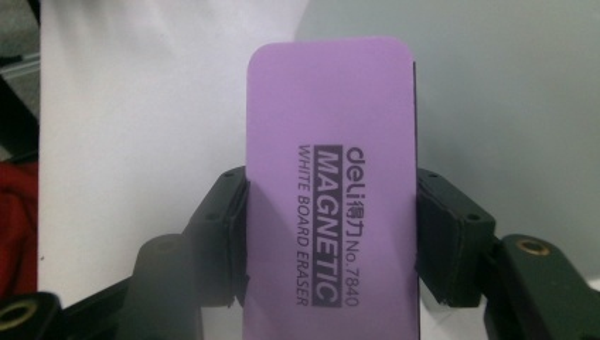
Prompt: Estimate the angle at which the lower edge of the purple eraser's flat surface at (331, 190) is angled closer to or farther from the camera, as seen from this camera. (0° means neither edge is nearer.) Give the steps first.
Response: Normal (right, down, forward): (-0.11, -0.12, -0.99)
Result: 3 degrees closer to the camera

